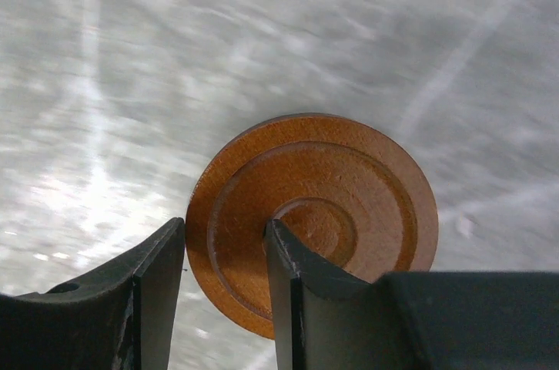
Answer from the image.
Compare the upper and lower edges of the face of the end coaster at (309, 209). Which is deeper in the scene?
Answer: The lower edge
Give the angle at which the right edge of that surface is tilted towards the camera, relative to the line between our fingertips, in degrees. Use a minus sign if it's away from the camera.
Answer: 3
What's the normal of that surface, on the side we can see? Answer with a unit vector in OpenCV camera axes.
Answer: x=0.06, y=0.28, z=-0.96
